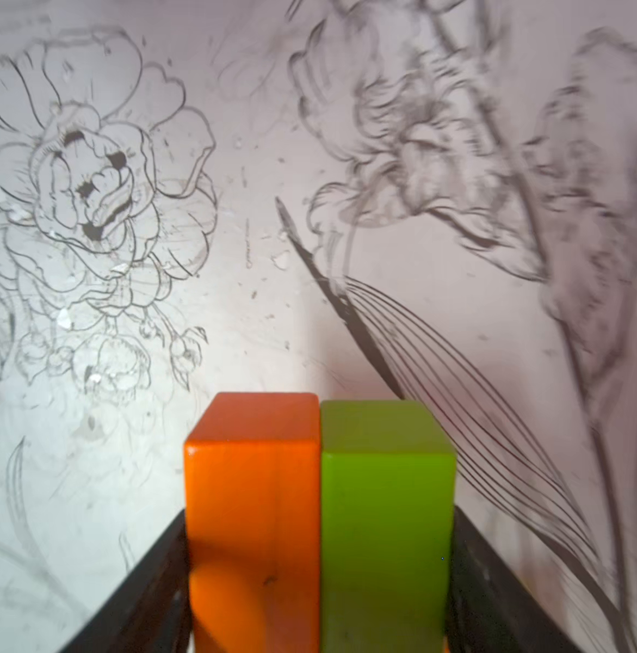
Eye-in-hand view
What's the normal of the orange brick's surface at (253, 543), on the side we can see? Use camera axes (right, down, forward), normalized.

[0.00, 0.16, -0.99]

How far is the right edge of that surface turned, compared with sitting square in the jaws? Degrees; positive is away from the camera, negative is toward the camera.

0

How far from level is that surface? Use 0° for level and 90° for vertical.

5°

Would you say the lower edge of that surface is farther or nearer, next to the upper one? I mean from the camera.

Farther

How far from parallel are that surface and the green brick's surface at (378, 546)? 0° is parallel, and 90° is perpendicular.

1°

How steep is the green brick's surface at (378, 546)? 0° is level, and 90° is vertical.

6°

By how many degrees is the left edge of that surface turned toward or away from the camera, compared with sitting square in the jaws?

1° away from the camera

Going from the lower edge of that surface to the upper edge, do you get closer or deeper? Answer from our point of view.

Closer

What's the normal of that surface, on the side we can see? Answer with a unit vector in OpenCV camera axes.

[-0.02, 0.16, -0.99]

